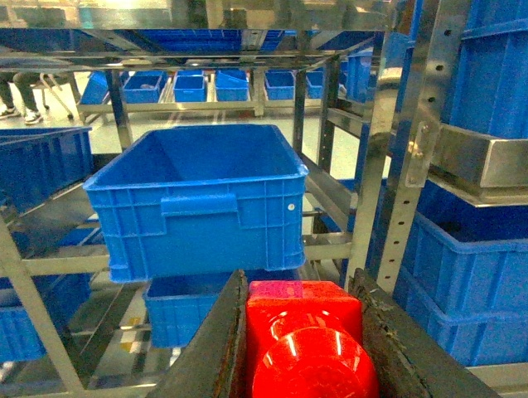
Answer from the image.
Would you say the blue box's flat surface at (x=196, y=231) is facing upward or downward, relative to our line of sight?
down
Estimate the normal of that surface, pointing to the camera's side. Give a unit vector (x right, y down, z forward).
(0.09, 0.42, -0.90)
